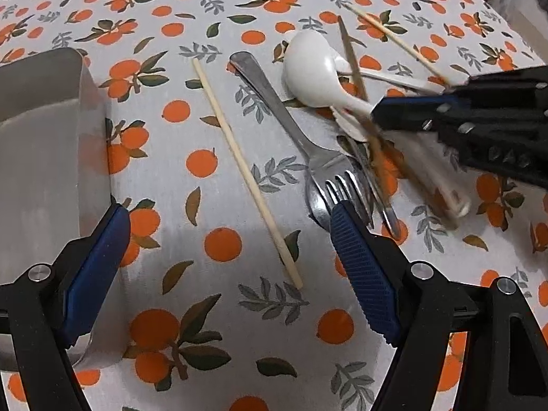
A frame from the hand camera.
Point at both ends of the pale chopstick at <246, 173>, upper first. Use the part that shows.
<193, 58> and <301, 288>
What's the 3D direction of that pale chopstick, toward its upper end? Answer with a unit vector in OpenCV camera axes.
x=-0.42, y=-0.85, z=0.32
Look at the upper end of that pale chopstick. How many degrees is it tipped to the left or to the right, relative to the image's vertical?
25° to the left.
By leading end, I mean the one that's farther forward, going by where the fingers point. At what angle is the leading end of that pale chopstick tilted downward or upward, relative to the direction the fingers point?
36° upward.
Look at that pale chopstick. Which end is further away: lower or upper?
The upper end.
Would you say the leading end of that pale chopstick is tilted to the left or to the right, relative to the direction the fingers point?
To the left.
